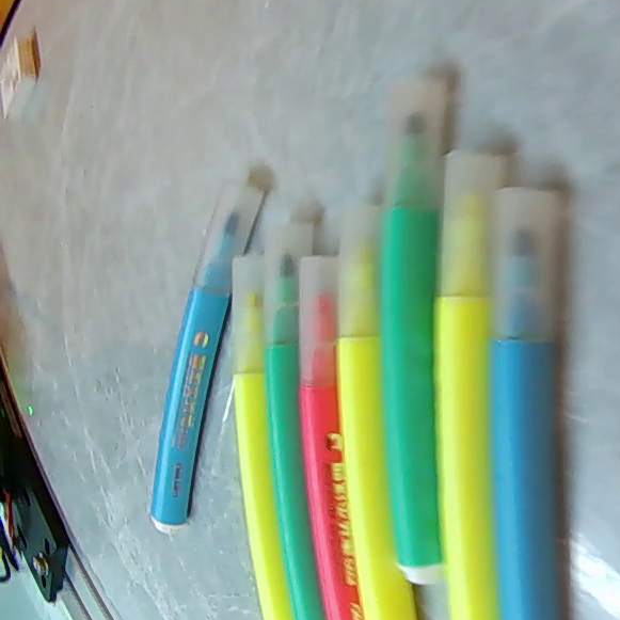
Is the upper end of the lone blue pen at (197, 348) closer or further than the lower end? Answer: Closer
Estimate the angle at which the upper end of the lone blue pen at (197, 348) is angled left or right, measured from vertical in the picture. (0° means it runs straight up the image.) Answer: Right by 12°
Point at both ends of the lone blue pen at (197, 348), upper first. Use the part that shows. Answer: (246, 170) and (170, 530)
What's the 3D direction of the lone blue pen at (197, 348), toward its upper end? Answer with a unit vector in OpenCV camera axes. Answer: x=0.29, y=-0.92, z=-0.25
